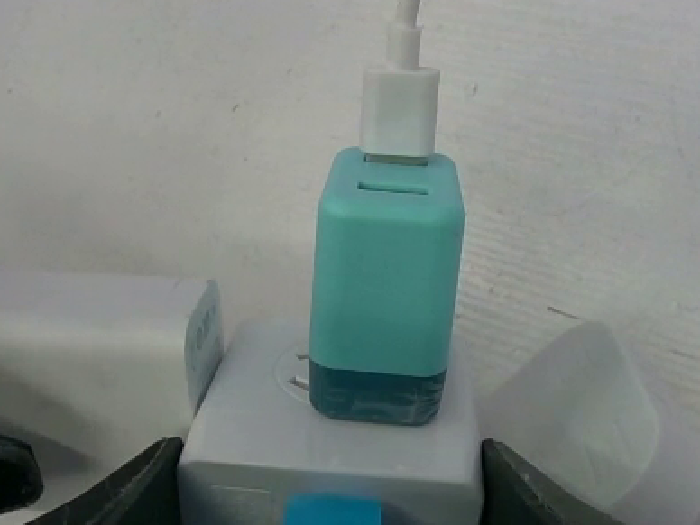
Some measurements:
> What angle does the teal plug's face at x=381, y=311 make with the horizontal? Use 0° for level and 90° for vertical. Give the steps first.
Normal (right, down, forward): x=-0.08, y=0.35, z=-0.93
Up: x=-0.49, y=-0.28, z=-0.83
Result: 45°
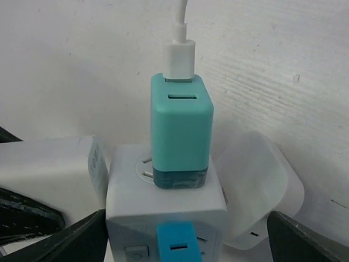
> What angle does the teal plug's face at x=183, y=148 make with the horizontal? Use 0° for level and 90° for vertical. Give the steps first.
Normal (right, down, forward): x=0.03, y=0.48, z=-0.87
Up: x=-0.62, y=-0.15, z=-0.77
Result: 54°
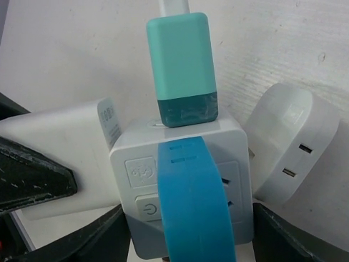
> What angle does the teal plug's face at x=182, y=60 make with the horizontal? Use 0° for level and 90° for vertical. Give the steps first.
Normal (right, down, forward): x=-0.07, y=0.14, z=-0.99
Up: x=-0.68, y=-0.17, z=-0.71
Result: 44°
